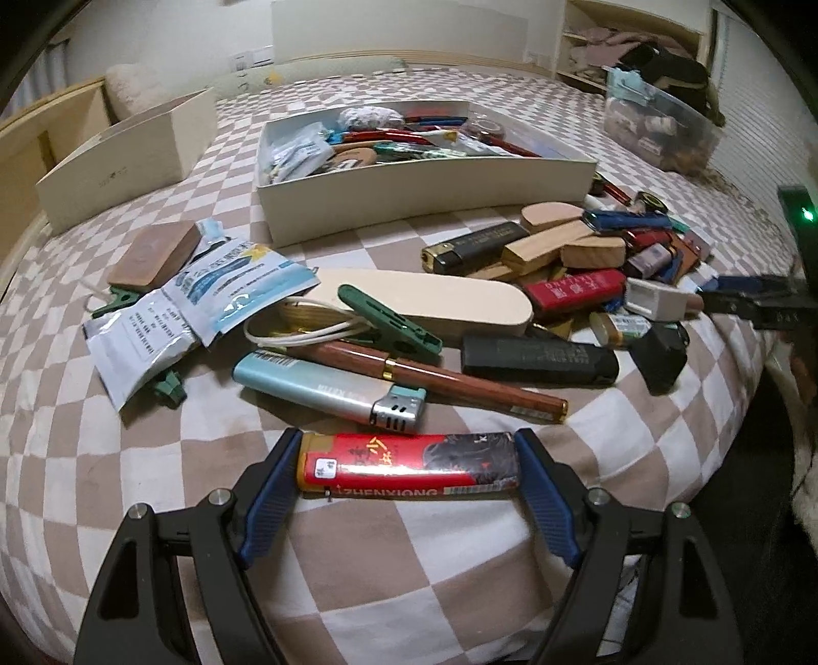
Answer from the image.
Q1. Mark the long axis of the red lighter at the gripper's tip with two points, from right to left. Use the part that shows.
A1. column 519, row 462 and column 296, row 464

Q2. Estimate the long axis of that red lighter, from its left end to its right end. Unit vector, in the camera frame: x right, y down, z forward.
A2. [1.00, 0.01, 0.03]

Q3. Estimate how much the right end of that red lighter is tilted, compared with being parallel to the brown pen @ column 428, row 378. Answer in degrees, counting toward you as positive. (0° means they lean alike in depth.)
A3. -3

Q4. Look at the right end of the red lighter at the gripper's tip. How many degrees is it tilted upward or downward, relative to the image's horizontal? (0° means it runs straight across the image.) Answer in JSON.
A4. {"direction": "none", "degrees": 0}

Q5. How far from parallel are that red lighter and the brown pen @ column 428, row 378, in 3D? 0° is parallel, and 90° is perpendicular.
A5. 17 degrees

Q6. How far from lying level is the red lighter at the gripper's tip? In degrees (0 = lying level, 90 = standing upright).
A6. 2 degrees

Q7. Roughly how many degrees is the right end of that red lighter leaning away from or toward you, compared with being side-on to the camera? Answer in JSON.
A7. {"direction": "away", "degrees": 2}

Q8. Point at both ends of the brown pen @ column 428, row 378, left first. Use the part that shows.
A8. column 289, row 341 and column 567, row 413

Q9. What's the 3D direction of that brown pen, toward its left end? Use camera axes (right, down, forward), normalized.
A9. [-0.96, -0.24, 0.14]

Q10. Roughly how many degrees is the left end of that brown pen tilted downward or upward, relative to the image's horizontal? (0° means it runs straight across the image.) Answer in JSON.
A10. {"direction": "up", "degrees": 15}

